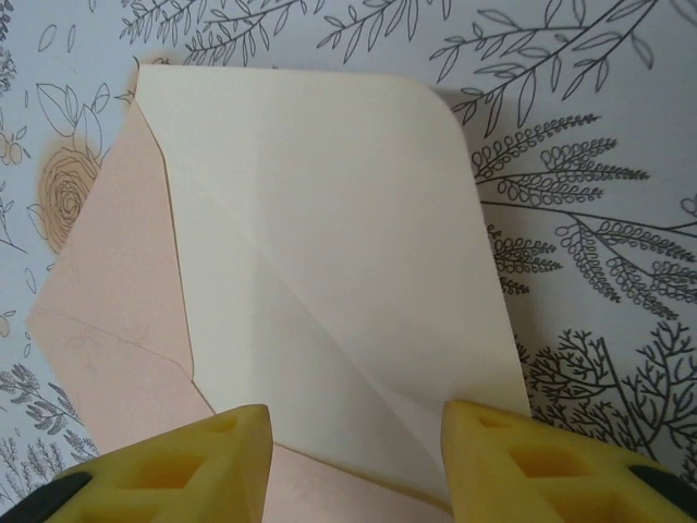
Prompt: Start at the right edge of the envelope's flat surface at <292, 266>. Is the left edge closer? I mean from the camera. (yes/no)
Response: No

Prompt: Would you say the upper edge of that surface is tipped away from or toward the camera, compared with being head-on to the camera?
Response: Toward the camera

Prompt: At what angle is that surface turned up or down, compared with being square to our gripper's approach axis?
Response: 16° up

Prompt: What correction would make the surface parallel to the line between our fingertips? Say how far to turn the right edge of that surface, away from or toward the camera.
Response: Turn it 27° away from the camera

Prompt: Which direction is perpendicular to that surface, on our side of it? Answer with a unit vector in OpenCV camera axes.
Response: x=-0.46, y=0.15, z=-0.88

